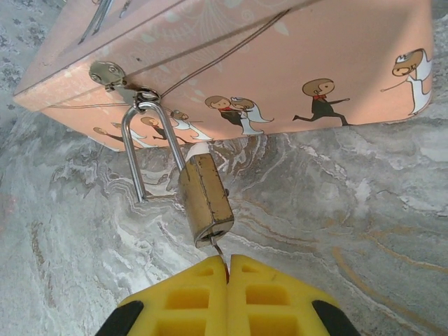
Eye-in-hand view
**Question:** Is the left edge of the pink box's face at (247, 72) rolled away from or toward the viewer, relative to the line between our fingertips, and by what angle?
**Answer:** away by 13°

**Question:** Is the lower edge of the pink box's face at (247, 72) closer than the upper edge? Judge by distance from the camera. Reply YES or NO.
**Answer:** NO

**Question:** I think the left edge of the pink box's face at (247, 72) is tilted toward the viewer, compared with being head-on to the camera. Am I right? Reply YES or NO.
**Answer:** NO

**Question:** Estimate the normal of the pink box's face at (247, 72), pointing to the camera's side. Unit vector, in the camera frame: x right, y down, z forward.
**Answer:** [-0.20, 0.93, -0.31]

